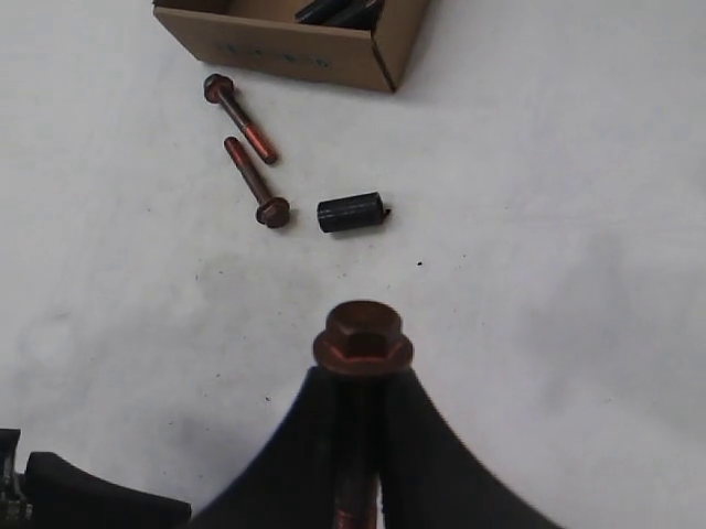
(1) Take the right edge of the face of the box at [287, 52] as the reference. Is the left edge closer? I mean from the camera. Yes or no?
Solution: no
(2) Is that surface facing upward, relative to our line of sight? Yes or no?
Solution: no
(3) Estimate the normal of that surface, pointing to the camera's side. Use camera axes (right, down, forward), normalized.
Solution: (-0.33, 0.94, -0.12)
